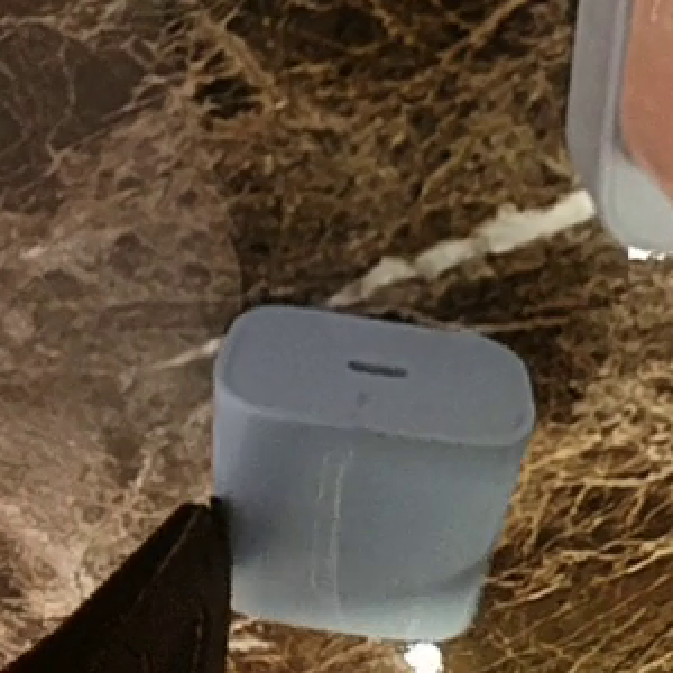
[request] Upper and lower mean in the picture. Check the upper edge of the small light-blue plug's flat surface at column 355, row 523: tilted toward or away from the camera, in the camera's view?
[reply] toward
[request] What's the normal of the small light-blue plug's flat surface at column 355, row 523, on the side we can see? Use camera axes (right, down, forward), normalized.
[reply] x=-0.09, y=0.48, z=-0.87
